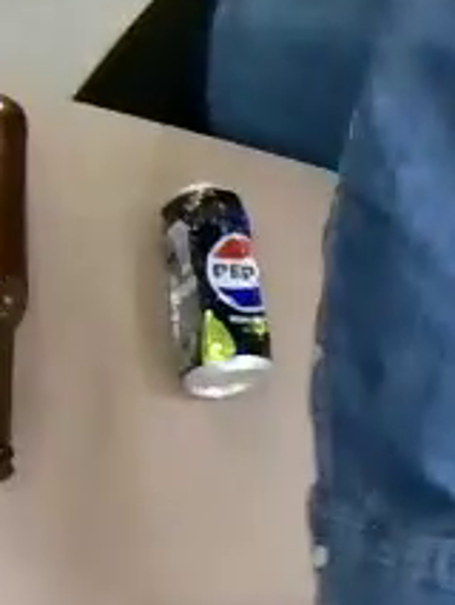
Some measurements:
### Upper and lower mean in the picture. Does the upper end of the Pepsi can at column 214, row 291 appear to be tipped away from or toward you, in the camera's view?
Away from me

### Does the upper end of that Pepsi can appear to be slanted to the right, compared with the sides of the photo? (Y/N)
N

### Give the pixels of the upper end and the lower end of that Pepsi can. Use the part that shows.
column 199, row 184 and column 233, row 396

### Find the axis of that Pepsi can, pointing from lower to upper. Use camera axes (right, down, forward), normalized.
(-0.17, -0.92, 0.36)

